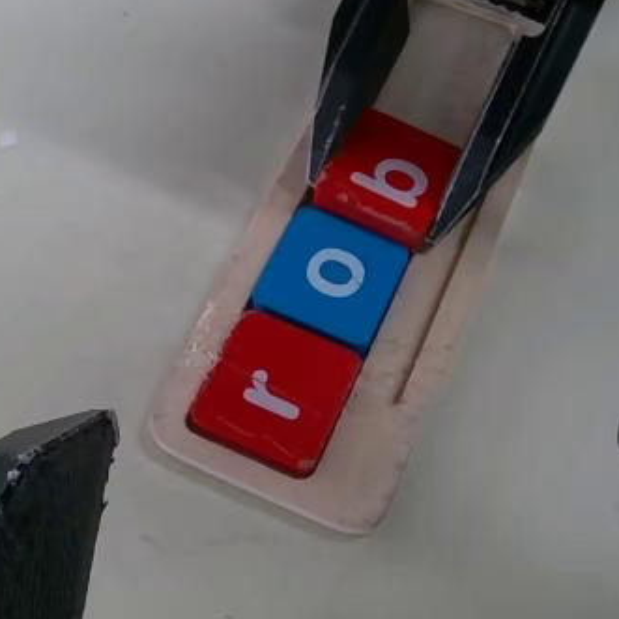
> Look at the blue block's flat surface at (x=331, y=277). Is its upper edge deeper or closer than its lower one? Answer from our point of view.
deeper
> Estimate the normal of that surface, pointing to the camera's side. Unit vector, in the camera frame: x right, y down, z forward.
[0.03, -0.44, -0.90]
